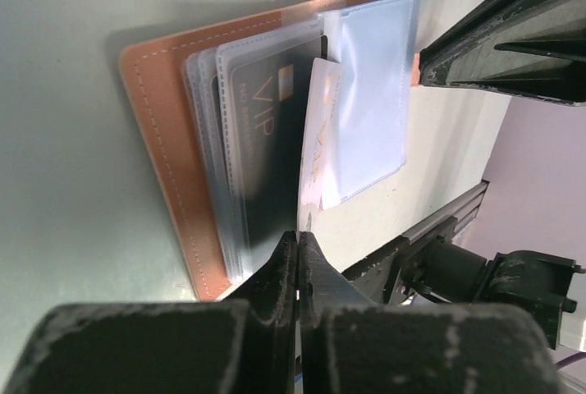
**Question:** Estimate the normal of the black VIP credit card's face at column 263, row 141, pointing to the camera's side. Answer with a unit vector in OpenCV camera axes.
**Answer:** [0.74, 0.34, -0.57]

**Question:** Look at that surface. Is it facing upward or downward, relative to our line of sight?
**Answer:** down

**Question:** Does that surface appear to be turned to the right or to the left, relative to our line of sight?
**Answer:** right

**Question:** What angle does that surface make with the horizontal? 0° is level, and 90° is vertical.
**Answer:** 1°

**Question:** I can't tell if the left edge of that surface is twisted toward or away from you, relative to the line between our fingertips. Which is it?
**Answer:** toward

